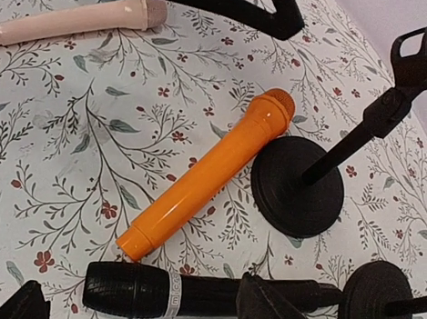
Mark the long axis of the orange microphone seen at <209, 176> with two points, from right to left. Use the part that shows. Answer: <288, 94> and <125, 253>
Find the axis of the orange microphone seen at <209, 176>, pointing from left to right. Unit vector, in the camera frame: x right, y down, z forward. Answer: x=0.64, y=-0.61, z=0.46
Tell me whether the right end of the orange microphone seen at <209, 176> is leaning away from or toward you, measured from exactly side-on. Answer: Away.
